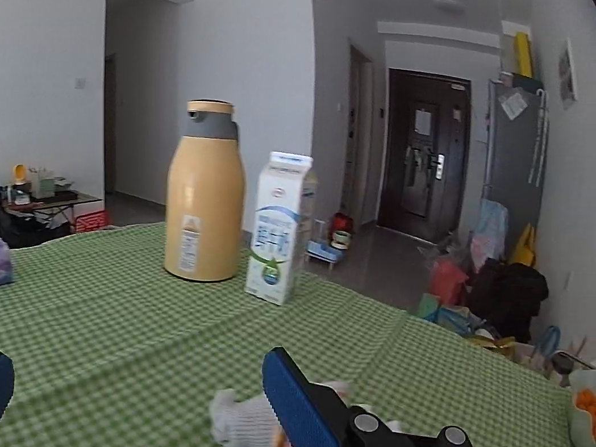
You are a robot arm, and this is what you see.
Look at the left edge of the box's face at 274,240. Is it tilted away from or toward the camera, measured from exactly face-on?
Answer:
away from the camera
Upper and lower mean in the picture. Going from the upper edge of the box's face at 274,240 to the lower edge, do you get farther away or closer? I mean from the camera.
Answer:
farther away
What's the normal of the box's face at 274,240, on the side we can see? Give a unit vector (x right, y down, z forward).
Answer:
(-0.36, 0.13, -0.92)
